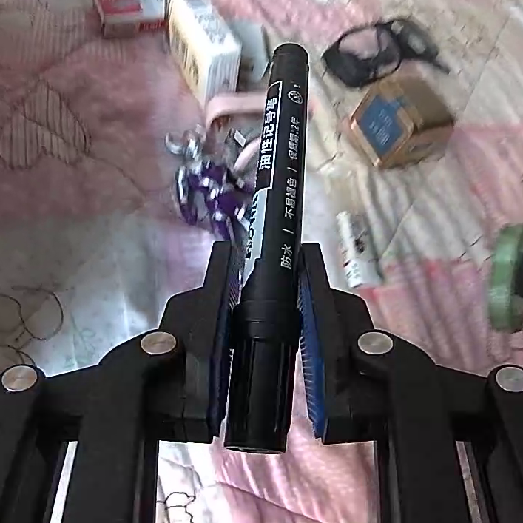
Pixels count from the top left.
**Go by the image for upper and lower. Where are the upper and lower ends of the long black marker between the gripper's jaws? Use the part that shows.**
column 289, row 43 and column 255, row 452

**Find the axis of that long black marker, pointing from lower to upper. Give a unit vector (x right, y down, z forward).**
(0.09, -0.91, 0.42)

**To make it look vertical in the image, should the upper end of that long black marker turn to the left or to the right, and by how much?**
turn it to the left by 5 degrees

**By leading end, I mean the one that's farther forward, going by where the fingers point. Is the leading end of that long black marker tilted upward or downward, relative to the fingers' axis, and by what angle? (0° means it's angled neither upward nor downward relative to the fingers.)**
upward by 34 degrees

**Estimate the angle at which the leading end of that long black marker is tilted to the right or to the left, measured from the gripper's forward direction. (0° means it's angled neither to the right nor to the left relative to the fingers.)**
to the right by 6 degrees

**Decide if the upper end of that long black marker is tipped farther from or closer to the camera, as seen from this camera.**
farther from the camera

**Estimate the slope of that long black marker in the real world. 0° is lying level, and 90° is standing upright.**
0 degrees

